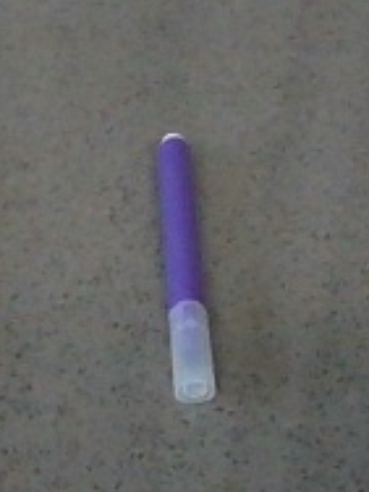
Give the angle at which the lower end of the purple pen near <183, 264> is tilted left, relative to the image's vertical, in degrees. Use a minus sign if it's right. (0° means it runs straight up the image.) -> -5
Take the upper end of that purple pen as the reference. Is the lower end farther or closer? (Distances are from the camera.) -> Closer.
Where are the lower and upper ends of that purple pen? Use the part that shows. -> <194, 402> and <172, 134>
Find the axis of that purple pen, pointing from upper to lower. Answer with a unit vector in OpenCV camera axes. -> x=0.07, y=0.74, z=-0.66
